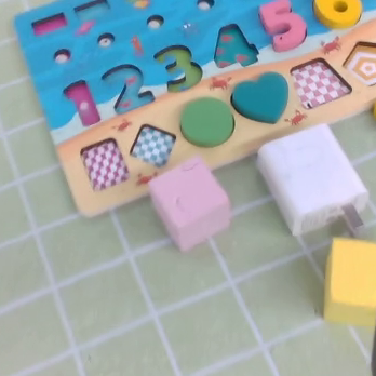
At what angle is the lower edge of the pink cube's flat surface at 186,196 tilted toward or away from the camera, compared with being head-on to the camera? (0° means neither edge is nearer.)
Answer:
Toward by 27 degrees.
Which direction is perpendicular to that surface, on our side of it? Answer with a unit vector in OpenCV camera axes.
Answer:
(-0.09, -0.47, -0.88)
